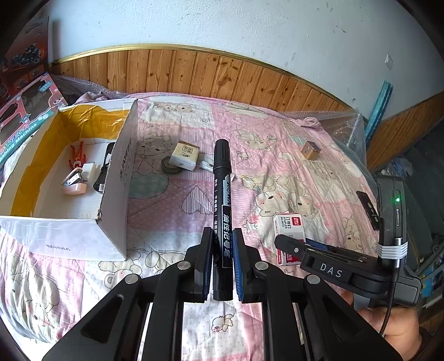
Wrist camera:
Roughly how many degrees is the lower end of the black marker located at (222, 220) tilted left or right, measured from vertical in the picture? right by 1°
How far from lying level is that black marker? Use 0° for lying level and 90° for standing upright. 14°
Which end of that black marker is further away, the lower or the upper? upper
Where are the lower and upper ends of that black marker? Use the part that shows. (223, 300) and (221, 139)
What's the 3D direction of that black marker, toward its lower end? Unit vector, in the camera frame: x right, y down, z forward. (0.01, 0.87, -0.50)
